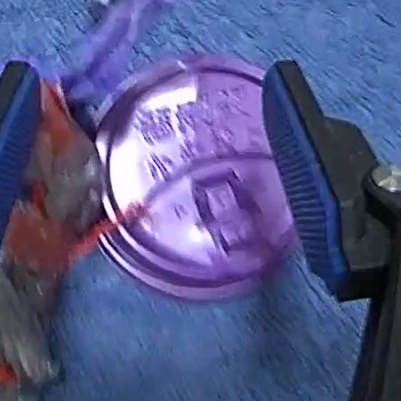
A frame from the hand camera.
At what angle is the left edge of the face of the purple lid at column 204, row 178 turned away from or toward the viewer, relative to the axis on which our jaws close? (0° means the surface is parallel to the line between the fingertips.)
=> toward the viewer by 7°
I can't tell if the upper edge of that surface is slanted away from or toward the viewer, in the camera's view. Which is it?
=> away from the viewer
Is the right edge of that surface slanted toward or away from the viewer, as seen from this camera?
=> away from the viewer
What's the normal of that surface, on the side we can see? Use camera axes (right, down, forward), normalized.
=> [0.22, -0.11, -0.97]
